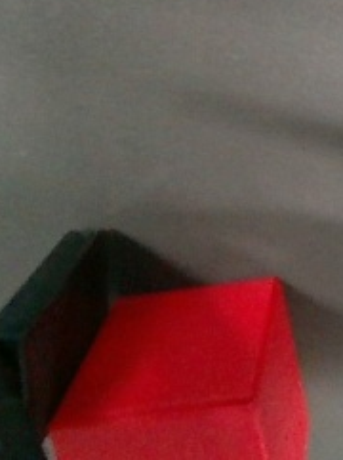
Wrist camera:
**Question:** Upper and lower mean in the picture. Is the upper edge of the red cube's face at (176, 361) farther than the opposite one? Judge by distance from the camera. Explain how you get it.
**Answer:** Normal (right, down, forward): (-0.20, -0.88, -0.43)
Result: Yes

